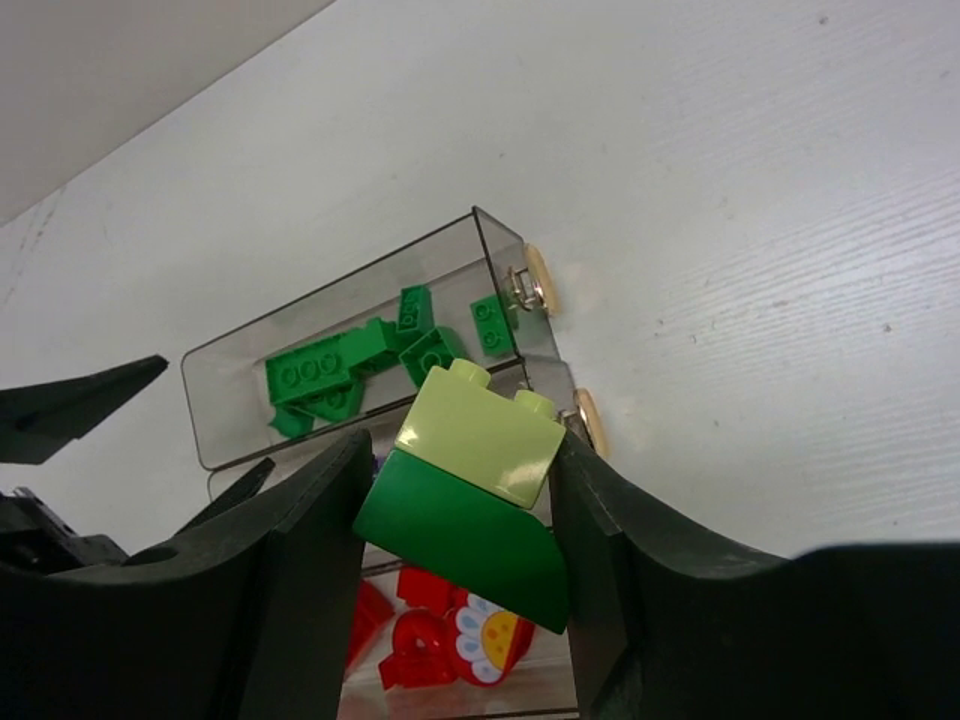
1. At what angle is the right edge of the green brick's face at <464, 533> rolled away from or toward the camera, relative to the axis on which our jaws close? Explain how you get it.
Normal (right, down, forward): x=0.01, y=-0.30, z=-0.95
Line between the fingertips: x=1.00, y=-0.01, z=-0.01
Result: away from the camera by 2°
